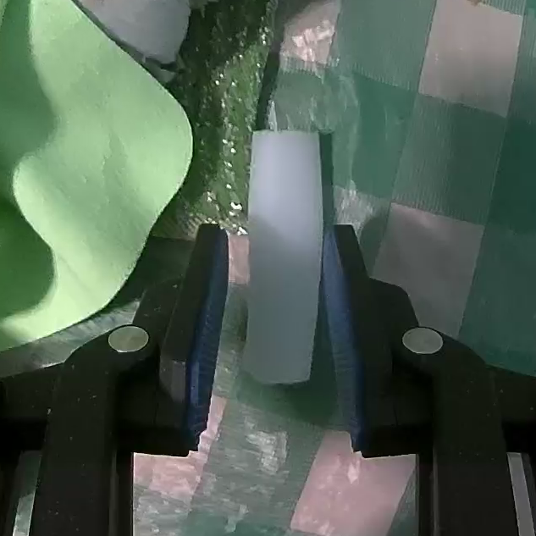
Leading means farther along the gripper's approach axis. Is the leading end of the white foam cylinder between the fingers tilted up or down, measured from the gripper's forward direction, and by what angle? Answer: up by 58 deg
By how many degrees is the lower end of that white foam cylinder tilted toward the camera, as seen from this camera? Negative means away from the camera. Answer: 1
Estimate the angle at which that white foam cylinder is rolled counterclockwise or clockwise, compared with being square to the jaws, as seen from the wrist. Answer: clockwise by 2 deg
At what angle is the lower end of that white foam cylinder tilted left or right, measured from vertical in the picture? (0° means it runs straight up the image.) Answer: left by 2 deg
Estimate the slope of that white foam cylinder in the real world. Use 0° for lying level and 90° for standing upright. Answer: 5 deg
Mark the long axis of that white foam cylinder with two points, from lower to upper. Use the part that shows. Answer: (281, 384) and (289, 131)
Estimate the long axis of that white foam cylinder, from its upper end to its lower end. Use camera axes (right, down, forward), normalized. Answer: x=-0.04, y=1.00, z=0.01
